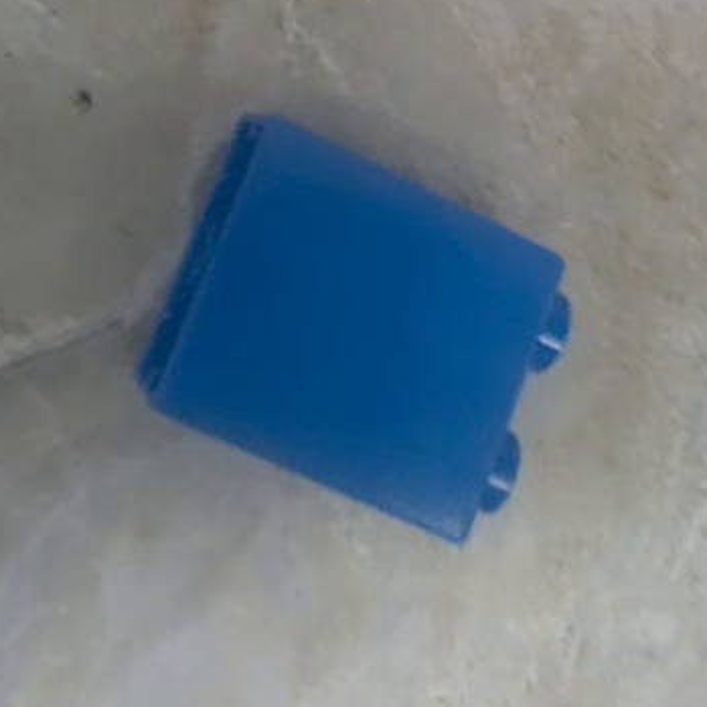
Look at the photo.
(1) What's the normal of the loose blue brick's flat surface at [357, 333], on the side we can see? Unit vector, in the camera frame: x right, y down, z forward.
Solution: (0.26, 0.18, -0.95)
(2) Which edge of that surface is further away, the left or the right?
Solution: right
